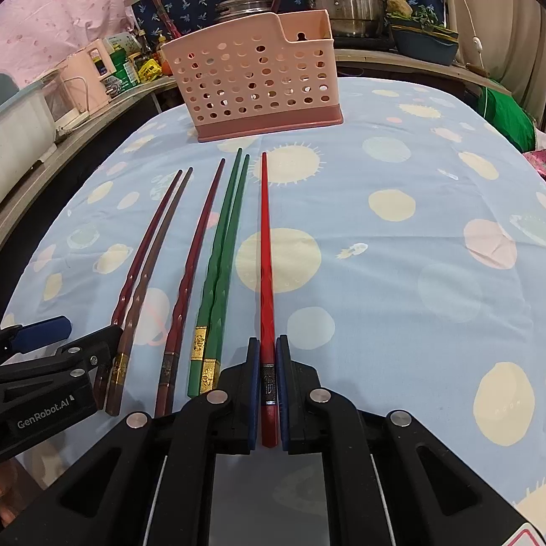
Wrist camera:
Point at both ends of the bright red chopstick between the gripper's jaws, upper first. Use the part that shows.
(x=263, y=152) and (x=270, y=447)
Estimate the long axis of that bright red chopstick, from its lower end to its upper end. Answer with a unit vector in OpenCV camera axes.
[-0.03, -0.78, 0.62]
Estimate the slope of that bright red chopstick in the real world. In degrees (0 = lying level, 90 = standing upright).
2°
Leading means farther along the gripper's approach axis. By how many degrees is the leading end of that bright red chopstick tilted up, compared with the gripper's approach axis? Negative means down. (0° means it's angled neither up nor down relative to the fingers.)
39
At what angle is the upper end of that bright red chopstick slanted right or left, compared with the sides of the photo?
1° left
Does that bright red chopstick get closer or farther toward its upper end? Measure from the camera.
Farther
